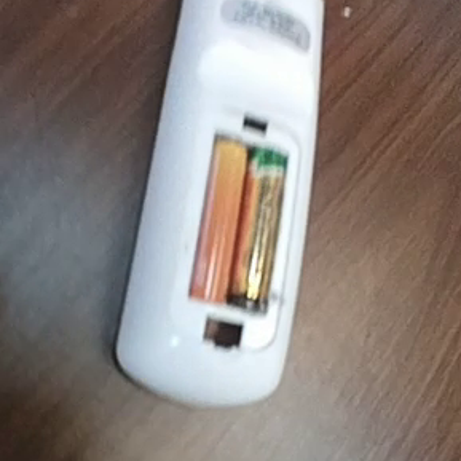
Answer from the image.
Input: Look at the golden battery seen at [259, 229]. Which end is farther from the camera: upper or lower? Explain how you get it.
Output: Ends: upper [271, 150]; lower [245, 308]
Axis, lower to upper (right, down, forward): (0.17, -0.95, 0.27)
Result: The upper end.
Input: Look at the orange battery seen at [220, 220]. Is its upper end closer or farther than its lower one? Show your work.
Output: Ends: upper [232, 140]; lower [207, 300]
Axis, lower to upper (right, down, forward): (0.16, -0.95, 0.27)
Result: Farther.
